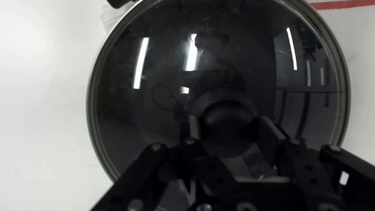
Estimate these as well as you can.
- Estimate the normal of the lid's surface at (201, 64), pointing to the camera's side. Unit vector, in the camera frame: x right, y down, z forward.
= [-0.02, 0.16, -0.99]
